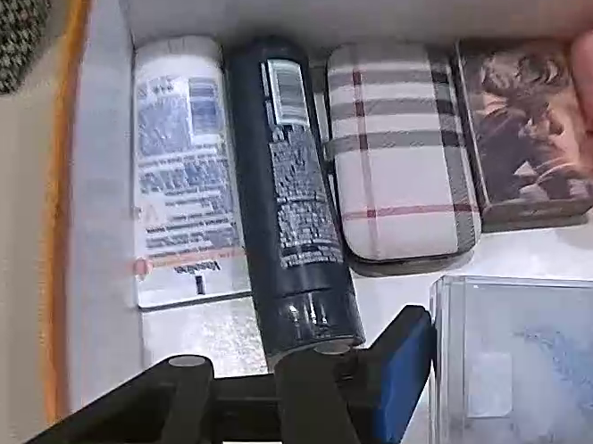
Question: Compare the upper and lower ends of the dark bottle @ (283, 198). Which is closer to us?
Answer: The lower end.

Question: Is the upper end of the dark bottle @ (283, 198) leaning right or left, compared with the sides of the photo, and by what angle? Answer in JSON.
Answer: {"direction": "left", "degrees": 9}

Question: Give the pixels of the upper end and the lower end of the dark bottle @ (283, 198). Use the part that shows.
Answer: (264, 38) and (312, 358)

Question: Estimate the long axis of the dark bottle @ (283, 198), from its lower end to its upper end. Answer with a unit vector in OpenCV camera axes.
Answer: [-0.15, -0.94, 0.30]

